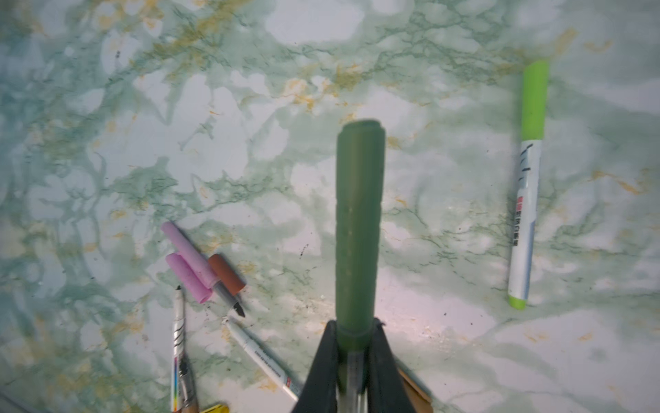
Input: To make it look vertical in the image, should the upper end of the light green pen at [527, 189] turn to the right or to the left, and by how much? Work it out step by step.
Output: Ends: upper [538, 60]; lower [517, 308]
Result: turn it 5 deg left
